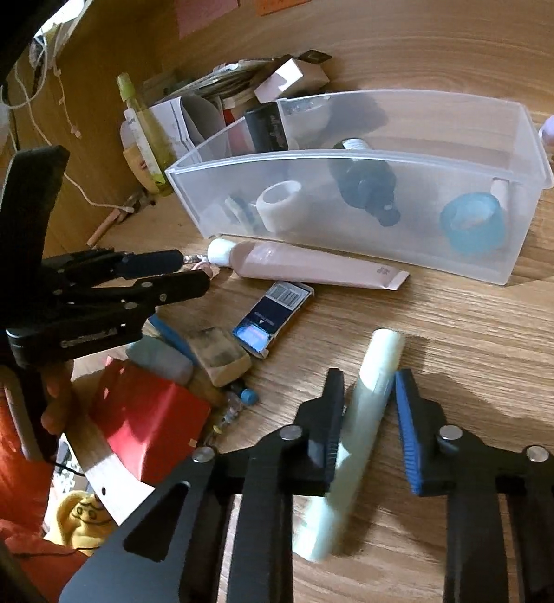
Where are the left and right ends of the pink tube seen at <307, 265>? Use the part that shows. <207, 252> and <407, 281>
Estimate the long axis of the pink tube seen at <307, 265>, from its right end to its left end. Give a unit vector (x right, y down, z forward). [-0.83, -0.17, 0.53]
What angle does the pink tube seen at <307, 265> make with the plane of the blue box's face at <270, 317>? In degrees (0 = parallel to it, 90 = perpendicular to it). 3 deg
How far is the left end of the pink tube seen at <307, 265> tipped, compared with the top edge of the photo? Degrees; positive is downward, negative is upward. -8
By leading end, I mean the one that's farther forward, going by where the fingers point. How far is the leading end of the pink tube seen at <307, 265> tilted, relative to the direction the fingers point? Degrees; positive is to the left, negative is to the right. 73
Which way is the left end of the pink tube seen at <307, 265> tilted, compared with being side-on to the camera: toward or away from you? away
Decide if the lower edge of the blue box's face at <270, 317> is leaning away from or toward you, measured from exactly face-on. toward
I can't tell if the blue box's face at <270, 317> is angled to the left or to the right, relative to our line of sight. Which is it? left
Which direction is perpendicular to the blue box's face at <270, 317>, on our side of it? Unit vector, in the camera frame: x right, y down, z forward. [-0.37, -0.62, -0.69]
